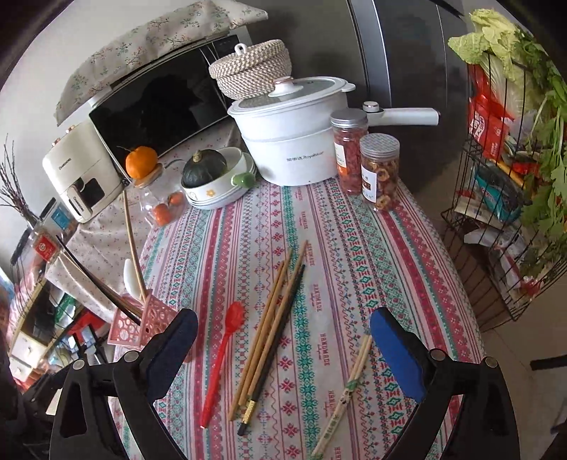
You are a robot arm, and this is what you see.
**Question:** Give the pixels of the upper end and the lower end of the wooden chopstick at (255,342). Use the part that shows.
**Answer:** (281,262) and (229,419)

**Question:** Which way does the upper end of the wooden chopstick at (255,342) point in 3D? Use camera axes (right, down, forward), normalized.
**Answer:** (0.27, -0.74, 0.61)

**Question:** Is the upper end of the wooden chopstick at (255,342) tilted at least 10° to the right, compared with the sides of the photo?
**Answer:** yep

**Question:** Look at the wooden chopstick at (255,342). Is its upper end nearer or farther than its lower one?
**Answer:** farther

